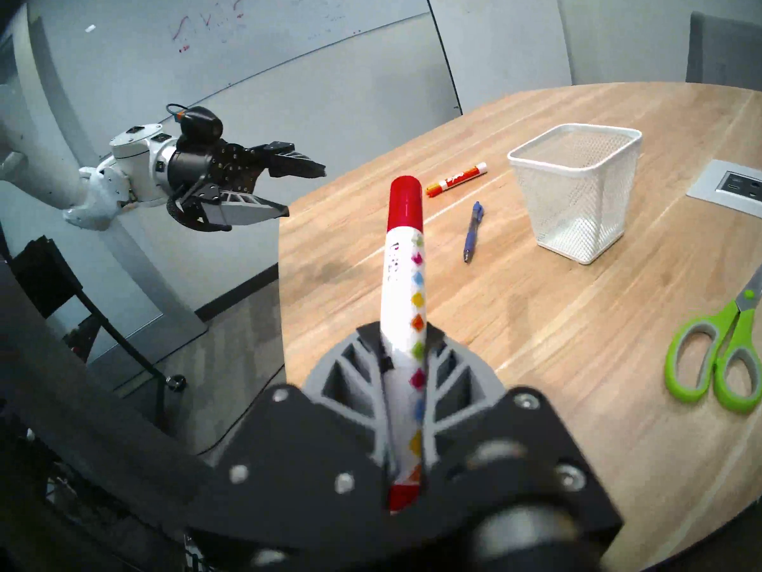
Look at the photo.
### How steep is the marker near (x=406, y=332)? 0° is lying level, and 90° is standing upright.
22°

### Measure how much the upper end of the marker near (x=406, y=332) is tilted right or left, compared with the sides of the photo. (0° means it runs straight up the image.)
0°

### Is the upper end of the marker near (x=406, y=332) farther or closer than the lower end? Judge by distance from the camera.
farther

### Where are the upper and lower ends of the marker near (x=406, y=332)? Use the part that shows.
(x=406, y=176) and (x=405, y=510)

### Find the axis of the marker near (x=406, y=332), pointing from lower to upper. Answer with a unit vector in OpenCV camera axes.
(0.04, -0.89, 0.45)

